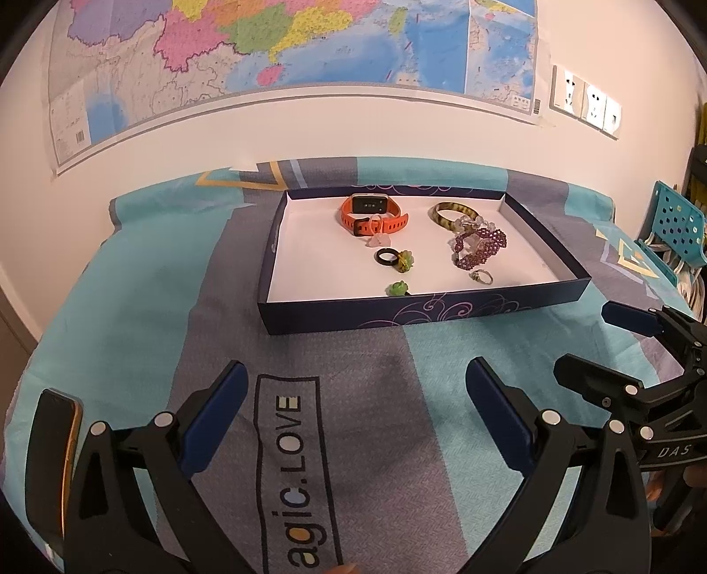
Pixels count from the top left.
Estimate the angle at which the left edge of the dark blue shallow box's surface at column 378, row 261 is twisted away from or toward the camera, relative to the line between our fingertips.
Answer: 1 degree toward the camera
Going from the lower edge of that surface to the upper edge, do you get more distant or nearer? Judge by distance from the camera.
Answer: More distant
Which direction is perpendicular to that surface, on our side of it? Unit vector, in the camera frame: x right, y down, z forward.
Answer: [0.02, -0.72, -0.70]
